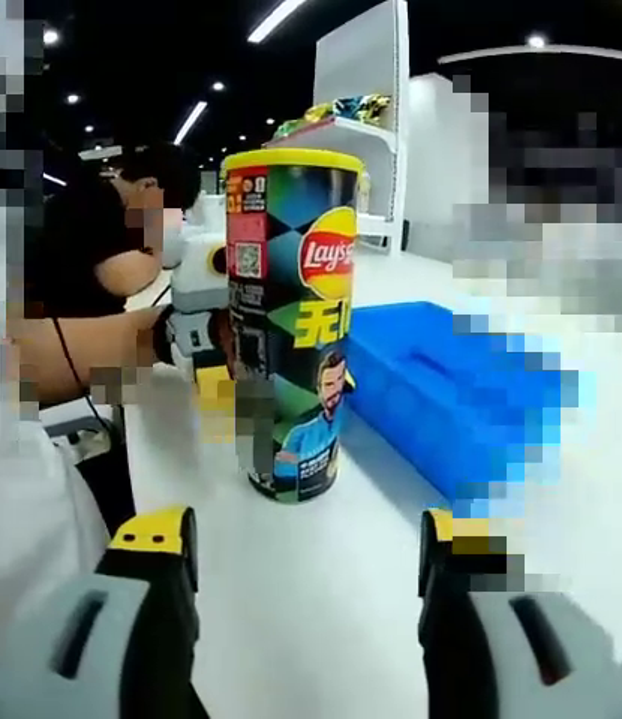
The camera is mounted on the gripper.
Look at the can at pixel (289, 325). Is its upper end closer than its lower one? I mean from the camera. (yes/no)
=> yes
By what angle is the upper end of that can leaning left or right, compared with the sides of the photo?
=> 0 degrees
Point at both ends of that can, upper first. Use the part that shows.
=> (290, 148) and (293, 502)
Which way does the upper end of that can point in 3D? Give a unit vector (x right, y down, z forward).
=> [0.02, -0.89, -0.46]
